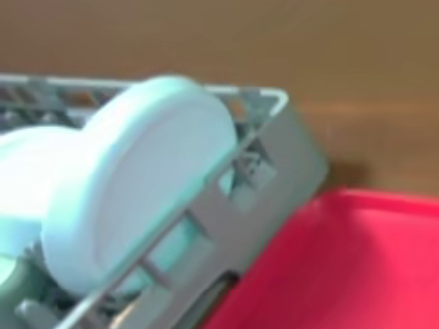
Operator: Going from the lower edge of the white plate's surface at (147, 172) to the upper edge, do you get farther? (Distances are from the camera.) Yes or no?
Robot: no
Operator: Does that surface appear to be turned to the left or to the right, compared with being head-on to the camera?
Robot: right
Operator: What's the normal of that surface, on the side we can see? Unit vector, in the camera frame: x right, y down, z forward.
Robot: x=0.80, y=0.27, z=-0.53
